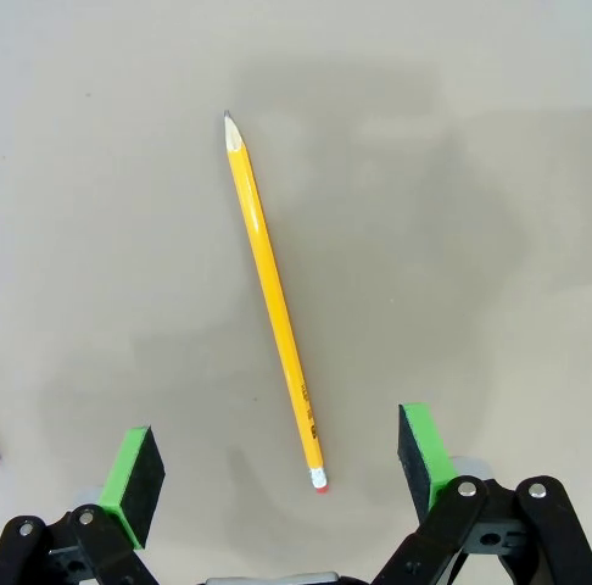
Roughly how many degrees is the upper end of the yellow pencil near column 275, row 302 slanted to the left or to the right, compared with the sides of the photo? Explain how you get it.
Ends: upper column 227, row 112; lower column 322, row 492
Result: 14° left

